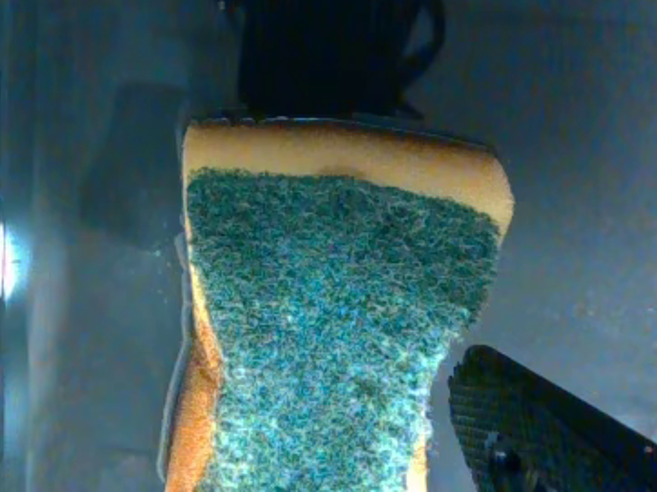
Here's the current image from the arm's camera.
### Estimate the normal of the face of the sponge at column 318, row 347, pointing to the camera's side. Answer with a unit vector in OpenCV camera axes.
x=0.11, y=0.32, z=-0.94

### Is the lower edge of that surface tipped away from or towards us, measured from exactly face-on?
away

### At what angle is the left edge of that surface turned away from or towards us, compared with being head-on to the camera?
5 deg towards

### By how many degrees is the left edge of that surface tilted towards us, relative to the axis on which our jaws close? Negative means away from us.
-6

